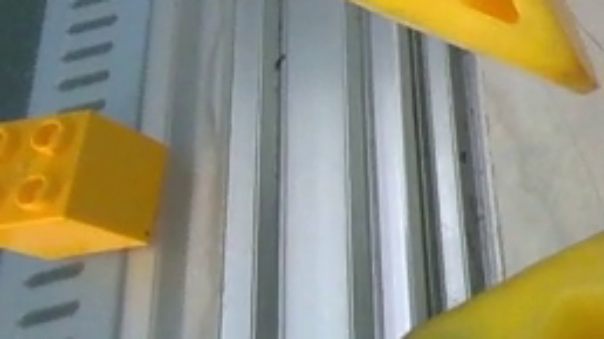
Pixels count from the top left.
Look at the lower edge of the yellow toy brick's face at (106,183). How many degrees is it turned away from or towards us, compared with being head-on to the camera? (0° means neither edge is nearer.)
towards by 5 deg

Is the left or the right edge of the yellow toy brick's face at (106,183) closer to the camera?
left

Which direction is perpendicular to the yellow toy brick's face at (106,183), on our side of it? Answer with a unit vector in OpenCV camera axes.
x=0.88, y=-0.07, z=-0.47

